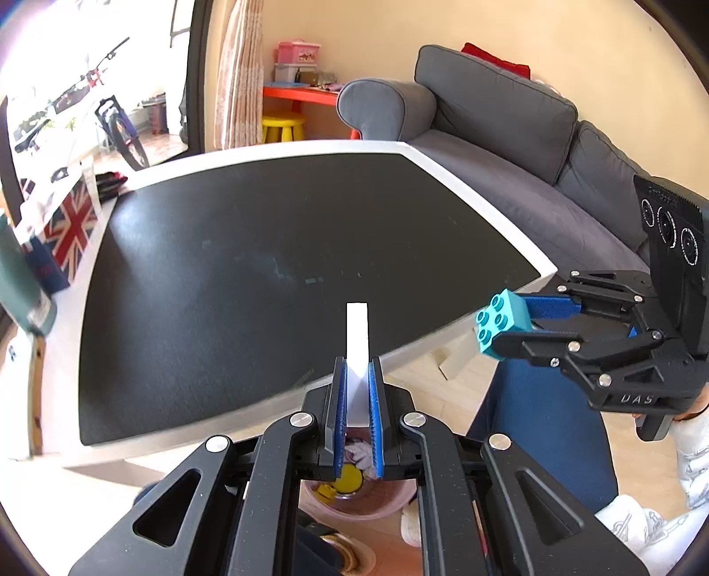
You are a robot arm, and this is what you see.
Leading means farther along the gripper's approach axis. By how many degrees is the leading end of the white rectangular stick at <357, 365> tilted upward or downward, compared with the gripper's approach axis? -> 54 deg upward
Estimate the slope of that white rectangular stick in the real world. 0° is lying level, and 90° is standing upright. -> 19 deg
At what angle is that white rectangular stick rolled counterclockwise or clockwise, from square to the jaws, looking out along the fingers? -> 1 deg counterclockwise
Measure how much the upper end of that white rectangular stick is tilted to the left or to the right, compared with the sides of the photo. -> 0 deg
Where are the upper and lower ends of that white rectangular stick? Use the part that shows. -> <356, 302> and <357, 427>
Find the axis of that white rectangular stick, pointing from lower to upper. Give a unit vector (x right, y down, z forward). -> x=0.00, y=-0.92, z=0.39
